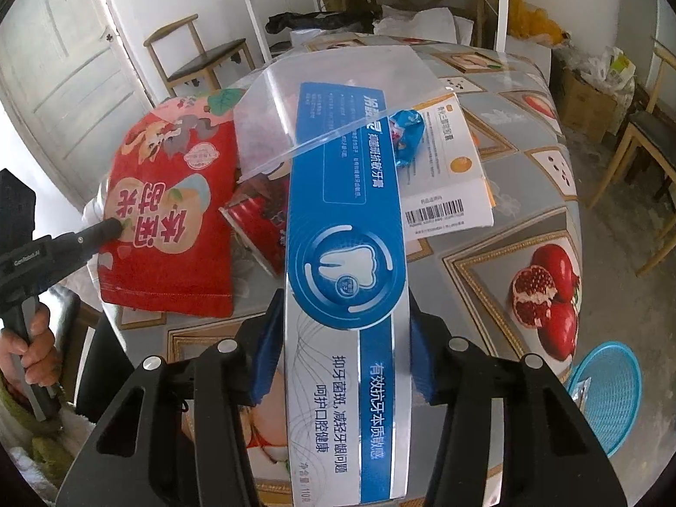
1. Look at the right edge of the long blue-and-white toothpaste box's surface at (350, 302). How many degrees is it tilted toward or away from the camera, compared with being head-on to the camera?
7 degrees away
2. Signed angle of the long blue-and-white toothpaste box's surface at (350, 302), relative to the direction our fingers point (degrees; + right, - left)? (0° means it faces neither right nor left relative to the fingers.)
6
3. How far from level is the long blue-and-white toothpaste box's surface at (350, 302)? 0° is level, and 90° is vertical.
24 degrees
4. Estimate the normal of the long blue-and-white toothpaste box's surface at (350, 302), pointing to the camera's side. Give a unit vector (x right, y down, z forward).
(0.08, -0.25, -0.97)
